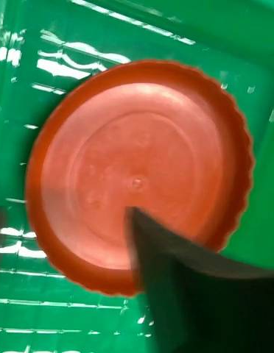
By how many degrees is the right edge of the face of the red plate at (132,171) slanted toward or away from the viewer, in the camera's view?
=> away from the viewer by 23°
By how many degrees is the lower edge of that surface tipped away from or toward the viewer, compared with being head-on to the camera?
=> away from the viewer by 14°
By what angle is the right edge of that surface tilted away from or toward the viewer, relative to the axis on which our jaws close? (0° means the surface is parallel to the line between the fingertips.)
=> away from the viewer by 12°
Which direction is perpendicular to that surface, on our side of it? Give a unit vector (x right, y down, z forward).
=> x=0.40, y=0.24, z=-0.89
